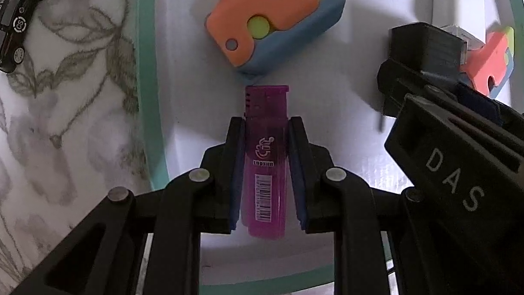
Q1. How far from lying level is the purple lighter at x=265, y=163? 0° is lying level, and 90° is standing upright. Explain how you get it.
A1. Ends: lower x=264, y=239; upper x=266, y=85
Axis, upper to lower (right, down, forward): x=-0.01, y=0.97, z=0.25
Up: x=0.12, y=0.19, z=-0.98
Result: 4 deg.

